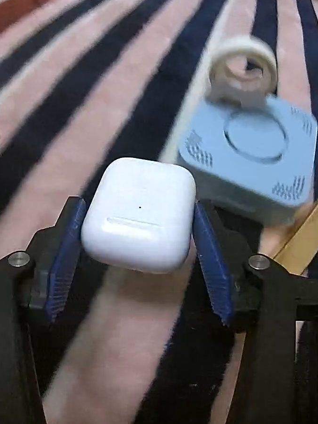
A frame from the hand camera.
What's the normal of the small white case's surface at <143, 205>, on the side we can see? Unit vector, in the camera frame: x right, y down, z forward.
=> [0.08, -0.52, -0.85]
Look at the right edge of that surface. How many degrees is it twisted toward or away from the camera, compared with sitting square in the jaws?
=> 0°
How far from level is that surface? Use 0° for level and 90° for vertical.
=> 7°
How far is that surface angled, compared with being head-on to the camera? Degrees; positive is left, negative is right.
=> -3
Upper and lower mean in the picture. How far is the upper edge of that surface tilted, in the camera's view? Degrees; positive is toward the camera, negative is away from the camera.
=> -33
